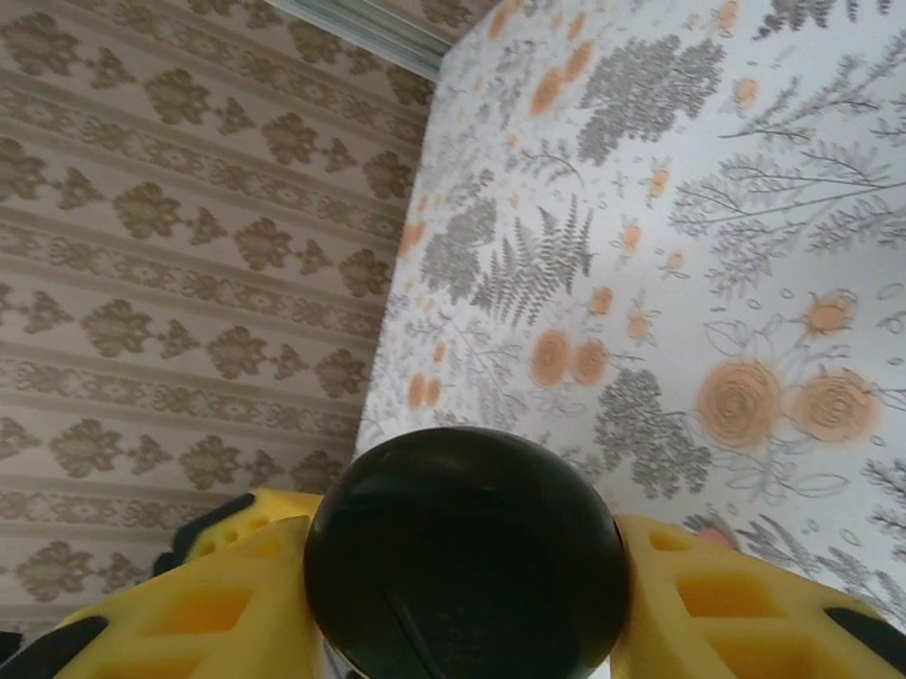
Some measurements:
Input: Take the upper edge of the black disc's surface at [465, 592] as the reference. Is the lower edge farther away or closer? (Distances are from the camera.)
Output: Farther away.
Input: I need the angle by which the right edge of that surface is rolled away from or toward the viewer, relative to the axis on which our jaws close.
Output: Toward by 7 deg.
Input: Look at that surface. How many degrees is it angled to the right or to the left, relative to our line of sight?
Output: Left by 8 deg.
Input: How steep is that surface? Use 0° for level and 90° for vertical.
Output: 59 deg.
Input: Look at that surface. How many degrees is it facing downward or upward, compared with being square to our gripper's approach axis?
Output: Up by 15 deg.
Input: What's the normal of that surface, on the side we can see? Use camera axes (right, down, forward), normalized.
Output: x=-0.13, y=0.17, z=-0.98
